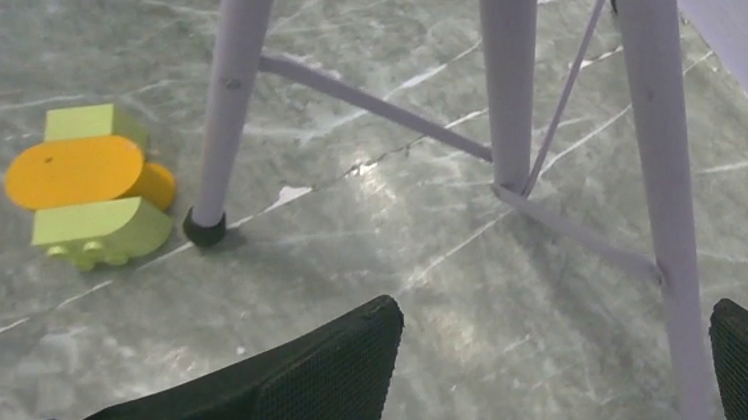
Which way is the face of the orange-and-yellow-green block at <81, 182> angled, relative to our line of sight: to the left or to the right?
to the left
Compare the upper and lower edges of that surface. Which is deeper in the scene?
the upper edge
